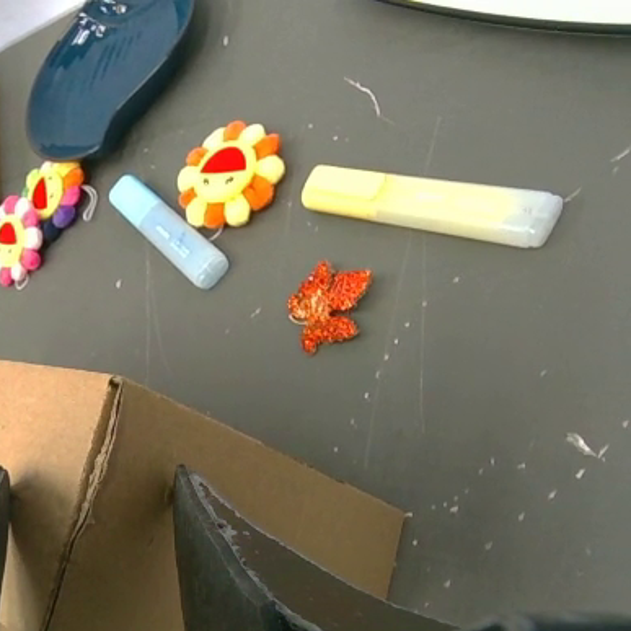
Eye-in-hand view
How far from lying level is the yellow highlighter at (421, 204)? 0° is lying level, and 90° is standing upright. 3°
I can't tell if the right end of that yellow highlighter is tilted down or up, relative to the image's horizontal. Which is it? Down
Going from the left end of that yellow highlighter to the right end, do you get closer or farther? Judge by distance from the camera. Closer
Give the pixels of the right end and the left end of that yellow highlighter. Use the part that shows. (555, 225) and (303, 184)
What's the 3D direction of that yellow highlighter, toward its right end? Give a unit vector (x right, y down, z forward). [0.82, 0.29, -0.50]
